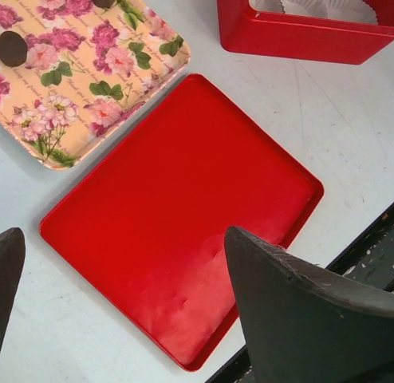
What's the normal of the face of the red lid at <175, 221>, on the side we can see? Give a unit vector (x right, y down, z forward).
[0.35, -0.23, -0.91]
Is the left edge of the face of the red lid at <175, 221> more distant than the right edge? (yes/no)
no
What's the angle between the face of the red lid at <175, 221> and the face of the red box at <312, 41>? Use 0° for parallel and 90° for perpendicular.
90 deg
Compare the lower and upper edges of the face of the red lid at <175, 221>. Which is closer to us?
lower
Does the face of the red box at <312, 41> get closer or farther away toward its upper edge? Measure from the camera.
closer
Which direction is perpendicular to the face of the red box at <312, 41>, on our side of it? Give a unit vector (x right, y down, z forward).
[0.06, 0.97, -0.22]
